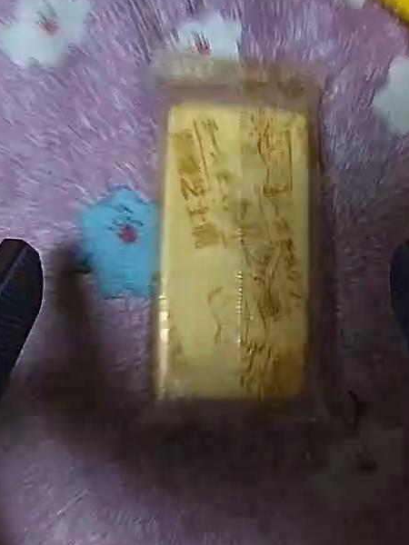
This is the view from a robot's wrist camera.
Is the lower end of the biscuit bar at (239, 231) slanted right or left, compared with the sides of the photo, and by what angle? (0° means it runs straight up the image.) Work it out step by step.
Ends: lower (230, 407); upper (245, 54)
Result: Left by 2°.

